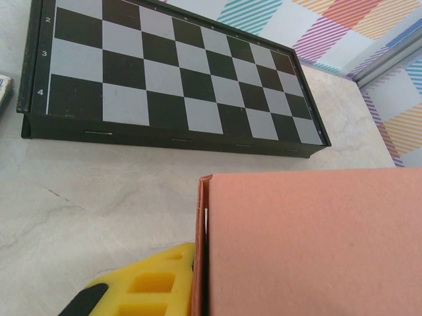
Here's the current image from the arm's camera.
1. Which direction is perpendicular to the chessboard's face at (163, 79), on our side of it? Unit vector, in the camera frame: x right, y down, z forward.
(0.48, -0.41, -0.78)
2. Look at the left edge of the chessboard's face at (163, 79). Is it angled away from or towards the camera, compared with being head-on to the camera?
Towards.
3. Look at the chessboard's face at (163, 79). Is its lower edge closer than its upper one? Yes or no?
Yes.
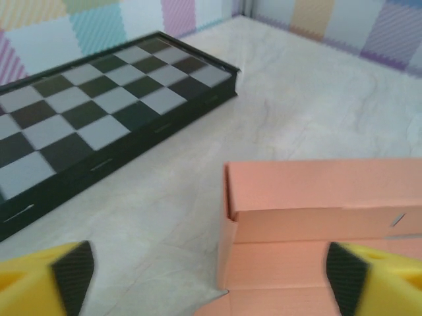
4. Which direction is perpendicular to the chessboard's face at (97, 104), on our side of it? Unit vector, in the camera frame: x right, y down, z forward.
(0.03, -0.67, -0.74)
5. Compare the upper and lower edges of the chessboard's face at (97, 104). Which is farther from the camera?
Upper.
